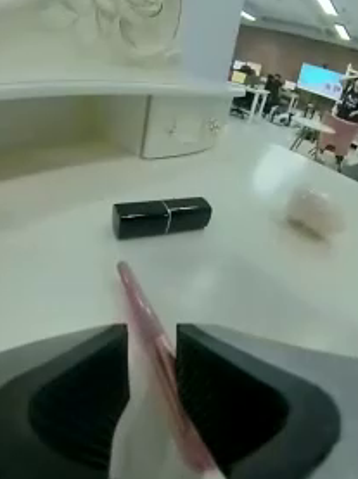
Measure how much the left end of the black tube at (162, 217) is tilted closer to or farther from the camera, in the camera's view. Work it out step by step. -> Ends: left (112, 222); right (212, 211)
Axis, right to left (right, down, forward): (-0.90, 0.13, -0.41)
Result: closer to the camera by 22 deg
